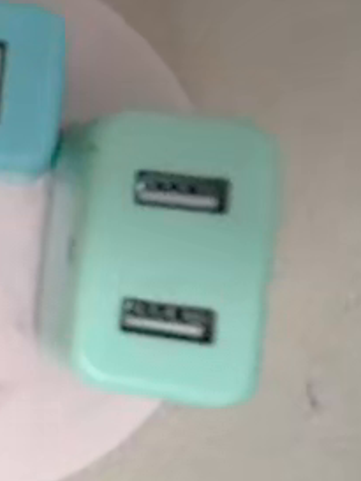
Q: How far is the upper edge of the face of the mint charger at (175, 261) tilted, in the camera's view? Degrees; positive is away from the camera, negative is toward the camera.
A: -3
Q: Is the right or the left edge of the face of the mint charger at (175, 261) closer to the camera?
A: the left edge
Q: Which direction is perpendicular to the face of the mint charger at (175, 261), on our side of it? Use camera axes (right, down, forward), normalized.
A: [0.20, 0.03, -0.98]
